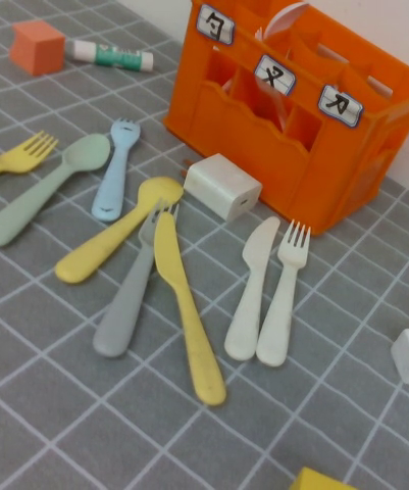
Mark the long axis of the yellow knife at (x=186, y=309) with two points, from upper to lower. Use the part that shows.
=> (x=156, y=215) and (x=217, y=404)
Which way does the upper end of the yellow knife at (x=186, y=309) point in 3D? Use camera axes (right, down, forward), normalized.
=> x=-0.26, y=-0.70, z=0.67
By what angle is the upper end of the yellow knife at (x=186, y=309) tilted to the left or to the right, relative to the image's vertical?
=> left by 18 degrees
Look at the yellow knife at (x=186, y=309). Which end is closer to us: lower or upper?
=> lower
